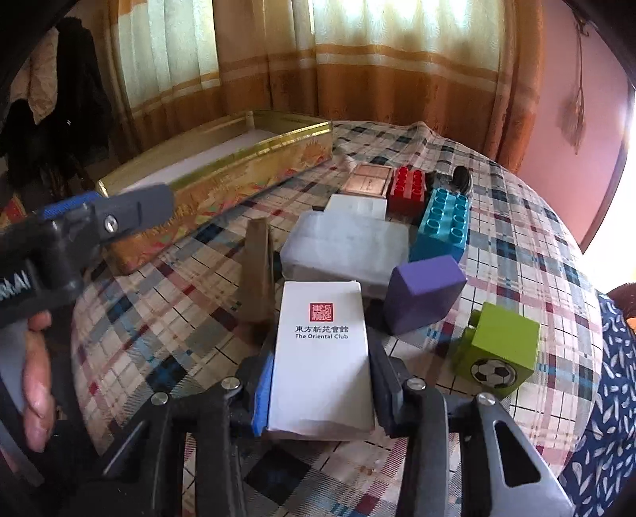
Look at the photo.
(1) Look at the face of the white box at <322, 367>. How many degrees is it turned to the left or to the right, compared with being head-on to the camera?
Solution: 1° right
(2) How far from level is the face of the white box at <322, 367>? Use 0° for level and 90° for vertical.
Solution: 2°
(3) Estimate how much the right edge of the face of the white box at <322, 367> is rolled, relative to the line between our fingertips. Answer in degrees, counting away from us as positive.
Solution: 0
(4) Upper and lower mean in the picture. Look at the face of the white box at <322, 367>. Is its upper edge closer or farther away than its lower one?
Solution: Farther away
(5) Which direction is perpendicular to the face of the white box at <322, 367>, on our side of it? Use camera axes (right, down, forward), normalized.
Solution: (0.00, -0.75, -0.66)
